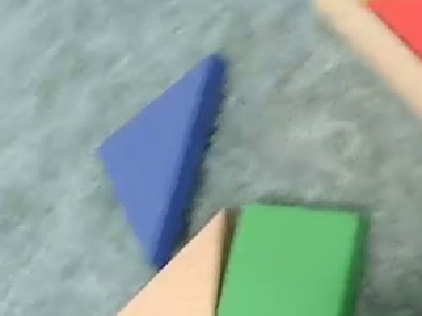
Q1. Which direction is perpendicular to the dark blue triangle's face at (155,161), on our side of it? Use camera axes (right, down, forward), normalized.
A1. x=-0.60, y=-0.26, z=-0.76

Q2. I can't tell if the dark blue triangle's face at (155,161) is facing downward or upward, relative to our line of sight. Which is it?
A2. Up

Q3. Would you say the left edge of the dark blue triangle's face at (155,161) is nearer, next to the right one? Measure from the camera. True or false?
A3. False

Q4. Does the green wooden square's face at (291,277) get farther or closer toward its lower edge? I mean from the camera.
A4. Closer

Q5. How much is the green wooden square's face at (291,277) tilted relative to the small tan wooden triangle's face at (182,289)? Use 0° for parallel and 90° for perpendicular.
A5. 6°

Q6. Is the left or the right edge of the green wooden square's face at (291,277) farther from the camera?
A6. Left

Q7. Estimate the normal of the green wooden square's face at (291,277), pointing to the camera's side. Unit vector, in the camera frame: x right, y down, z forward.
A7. x=-0.52, y=-0.37, z=-0.77

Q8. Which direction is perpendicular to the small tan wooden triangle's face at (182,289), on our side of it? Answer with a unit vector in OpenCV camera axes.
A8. x=-0.58, y=-0.41, z=-0.70

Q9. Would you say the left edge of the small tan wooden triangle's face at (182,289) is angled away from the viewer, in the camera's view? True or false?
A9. True

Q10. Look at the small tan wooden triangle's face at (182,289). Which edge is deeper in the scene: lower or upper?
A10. Upper

